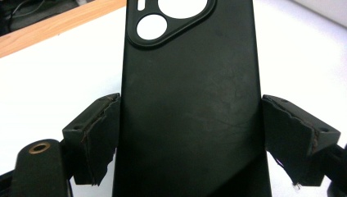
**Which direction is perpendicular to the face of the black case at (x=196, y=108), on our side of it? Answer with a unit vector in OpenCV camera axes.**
[-0.03, -0.16, -0.99]

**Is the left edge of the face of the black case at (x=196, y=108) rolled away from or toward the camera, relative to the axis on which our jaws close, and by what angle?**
away from the camera by 2°

